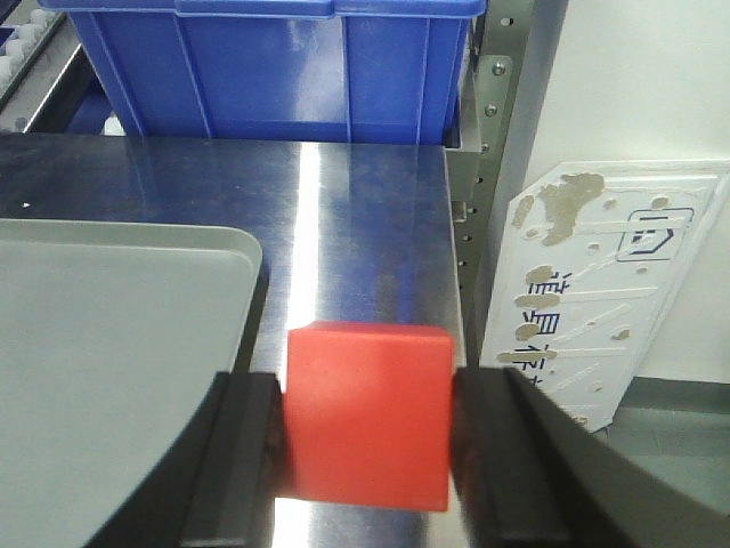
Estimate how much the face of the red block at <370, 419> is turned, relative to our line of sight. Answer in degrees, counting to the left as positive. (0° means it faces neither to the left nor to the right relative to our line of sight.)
4
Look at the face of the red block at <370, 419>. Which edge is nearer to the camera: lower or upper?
The upper edge
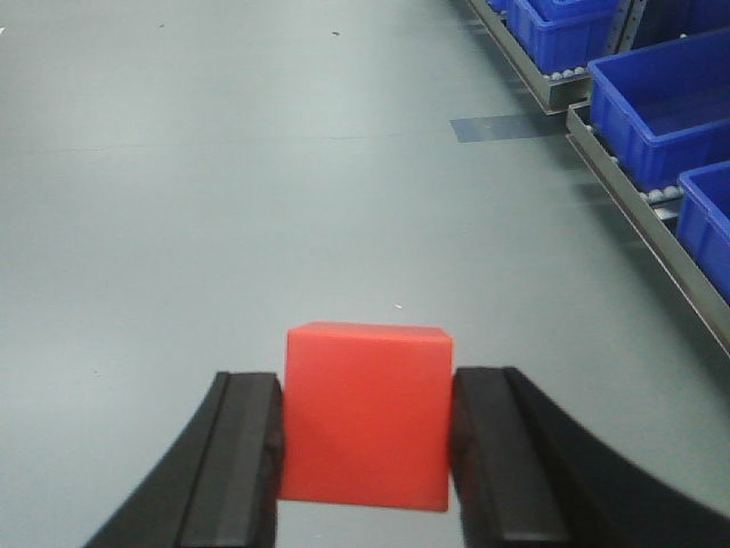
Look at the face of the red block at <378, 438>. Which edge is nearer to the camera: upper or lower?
The upper edge
